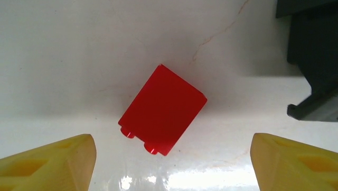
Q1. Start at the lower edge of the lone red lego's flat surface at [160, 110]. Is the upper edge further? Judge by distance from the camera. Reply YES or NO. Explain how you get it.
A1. Normal (right, down, forward): [0.00, 0.22, -0.98]
Result: NO

